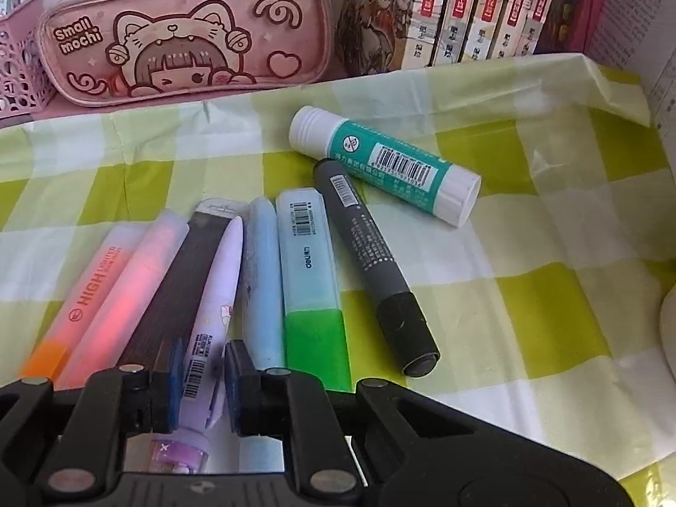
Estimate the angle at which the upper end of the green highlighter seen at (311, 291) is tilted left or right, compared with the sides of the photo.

8 degrees left

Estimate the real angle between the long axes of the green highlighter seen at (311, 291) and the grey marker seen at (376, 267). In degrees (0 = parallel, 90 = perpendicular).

11 degrees

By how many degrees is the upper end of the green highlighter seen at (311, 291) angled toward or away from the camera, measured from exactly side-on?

38 degrees away

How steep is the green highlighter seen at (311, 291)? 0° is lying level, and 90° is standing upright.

0 degrees

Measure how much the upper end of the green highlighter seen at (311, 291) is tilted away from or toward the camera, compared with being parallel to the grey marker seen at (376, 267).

3 degrees away

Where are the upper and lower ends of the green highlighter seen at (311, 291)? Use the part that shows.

(295, 188) and (323, 394)

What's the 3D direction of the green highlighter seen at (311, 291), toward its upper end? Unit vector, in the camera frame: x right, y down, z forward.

(-0.16, -0.75, 0.64)

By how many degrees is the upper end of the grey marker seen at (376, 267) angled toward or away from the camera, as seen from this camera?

35 degrees away

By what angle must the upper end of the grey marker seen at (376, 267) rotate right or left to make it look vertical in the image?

Turn it 27 degrees right

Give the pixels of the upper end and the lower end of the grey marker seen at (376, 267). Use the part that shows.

(319, 162) and (426, 375)

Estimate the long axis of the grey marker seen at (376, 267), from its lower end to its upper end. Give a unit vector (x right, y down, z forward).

(-0.35, -0.73, 0.59)

